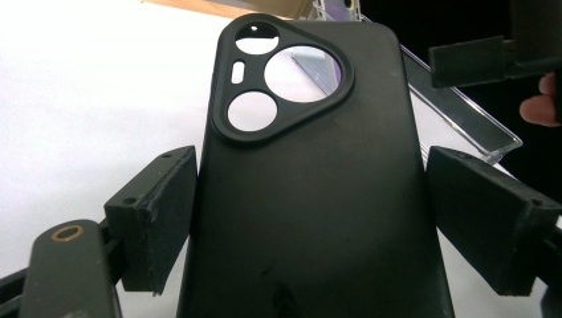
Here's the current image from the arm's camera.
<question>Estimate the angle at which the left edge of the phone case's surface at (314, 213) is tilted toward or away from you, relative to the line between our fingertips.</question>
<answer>away from me by 1°</answer>
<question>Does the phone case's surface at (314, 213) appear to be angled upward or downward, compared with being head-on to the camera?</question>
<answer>upward</answer>
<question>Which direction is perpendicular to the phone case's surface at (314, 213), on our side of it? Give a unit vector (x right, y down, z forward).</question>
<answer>x=-0.02, y=-0.38, z=-0.92</answer>
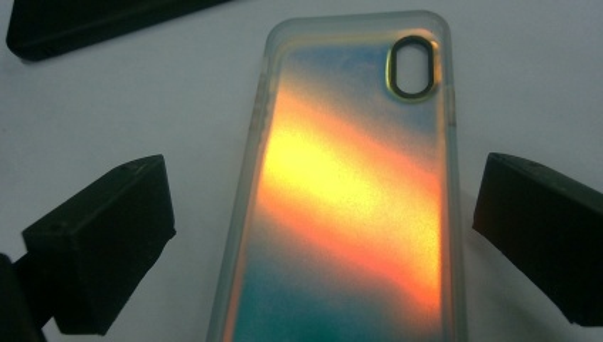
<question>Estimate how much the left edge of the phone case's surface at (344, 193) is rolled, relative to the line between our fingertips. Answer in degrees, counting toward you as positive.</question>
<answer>-10</answer>
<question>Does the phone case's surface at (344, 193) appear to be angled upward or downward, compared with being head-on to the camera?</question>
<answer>upward</answer>
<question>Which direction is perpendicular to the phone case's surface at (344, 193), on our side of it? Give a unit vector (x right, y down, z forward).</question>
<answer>x=-0.16, y=-0.37, z=-0.92</answer>
